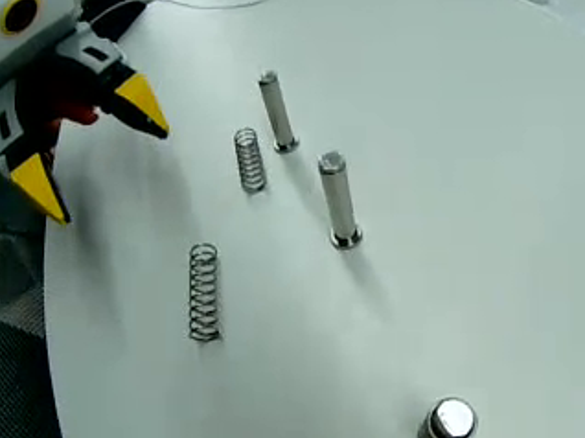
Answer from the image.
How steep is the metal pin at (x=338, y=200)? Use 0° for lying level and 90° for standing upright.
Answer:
89°
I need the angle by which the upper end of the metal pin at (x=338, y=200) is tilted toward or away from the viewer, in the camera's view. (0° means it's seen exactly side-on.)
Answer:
51° toward
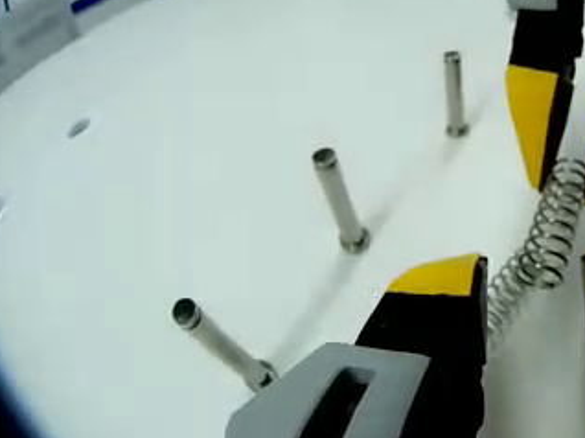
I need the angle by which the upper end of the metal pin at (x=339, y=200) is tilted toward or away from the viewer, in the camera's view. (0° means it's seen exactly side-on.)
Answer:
45° toward
